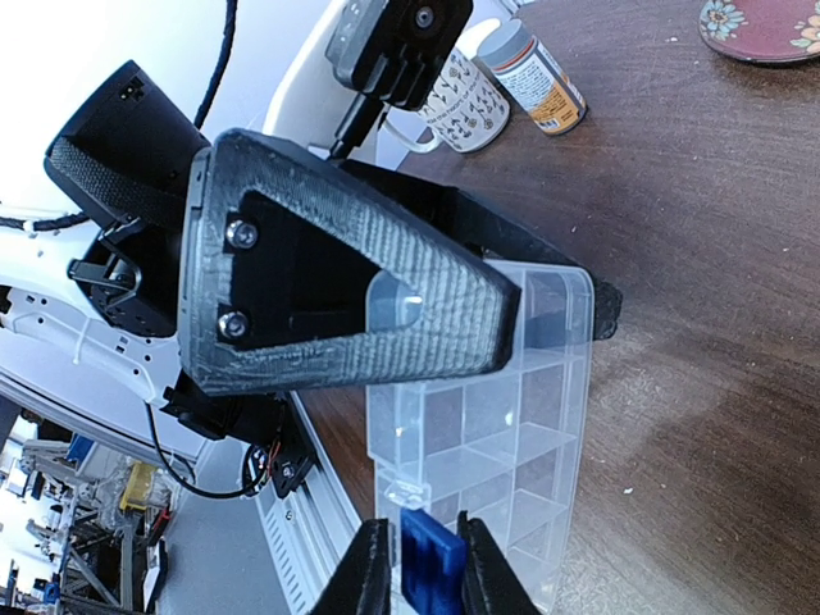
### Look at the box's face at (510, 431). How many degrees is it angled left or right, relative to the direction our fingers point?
right by 37°

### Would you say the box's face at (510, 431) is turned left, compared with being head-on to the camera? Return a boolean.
false

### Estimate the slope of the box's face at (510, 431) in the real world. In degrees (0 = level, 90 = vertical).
89°

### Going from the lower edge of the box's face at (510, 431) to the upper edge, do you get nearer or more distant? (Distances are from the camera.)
nearer

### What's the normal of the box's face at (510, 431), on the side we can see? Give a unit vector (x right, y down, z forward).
x=0.57, y=0.16, z=-0.81

